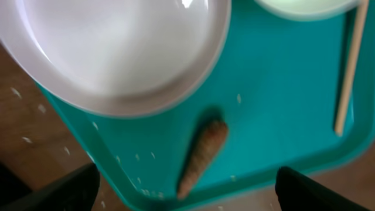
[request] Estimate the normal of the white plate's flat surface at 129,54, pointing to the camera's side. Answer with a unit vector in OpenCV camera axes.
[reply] (0.09, 0.44, -0.89)
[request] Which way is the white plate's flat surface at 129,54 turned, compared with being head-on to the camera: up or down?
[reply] down
